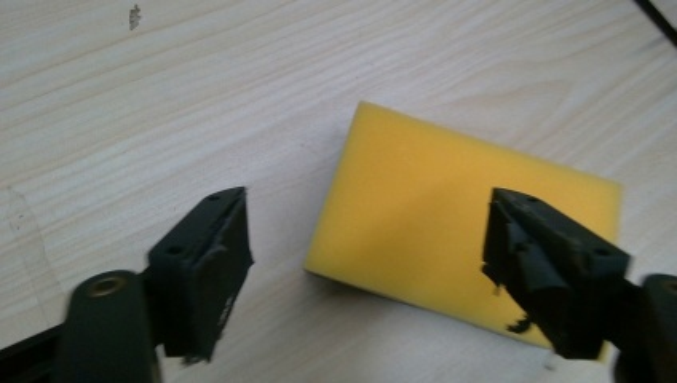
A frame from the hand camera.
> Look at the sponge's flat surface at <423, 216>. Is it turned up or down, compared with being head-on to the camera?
up
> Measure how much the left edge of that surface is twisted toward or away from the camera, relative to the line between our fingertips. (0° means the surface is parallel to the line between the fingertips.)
3° toward the camera
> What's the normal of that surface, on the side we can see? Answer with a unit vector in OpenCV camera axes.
(0.06, -0.26, -0.96)
